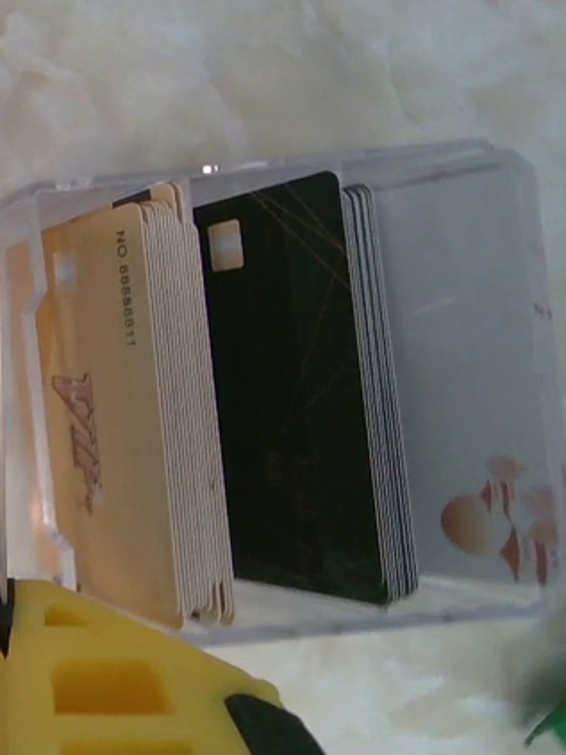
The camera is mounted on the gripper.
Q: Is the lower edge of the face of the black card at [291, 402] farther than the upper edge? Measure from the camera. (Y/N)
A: Y
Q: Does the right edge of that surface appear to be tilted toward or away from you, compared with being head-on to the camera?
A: toward
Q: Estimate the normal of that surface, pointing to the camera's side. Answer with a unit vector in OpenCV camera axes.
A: [-0.51, 0.10, -0.86]
